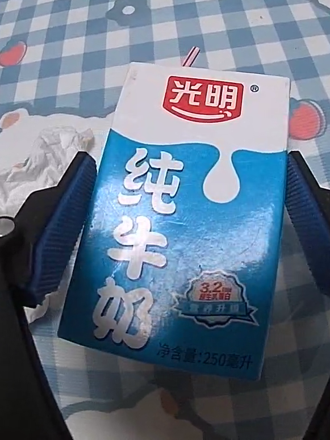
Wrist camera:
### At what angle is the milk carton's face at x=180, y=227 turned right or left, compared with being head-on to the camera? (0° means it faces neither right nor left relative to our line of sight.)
5° left.

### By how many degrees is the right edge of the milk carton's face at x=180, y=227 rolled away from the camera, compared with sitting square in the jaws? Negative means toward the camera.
-3

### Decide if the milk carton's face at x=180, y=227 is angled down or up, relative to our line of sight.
Up.

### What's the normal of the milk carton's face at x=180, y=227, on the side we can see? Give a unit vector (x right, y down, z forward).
[-0.12, -0.21, -0.97]

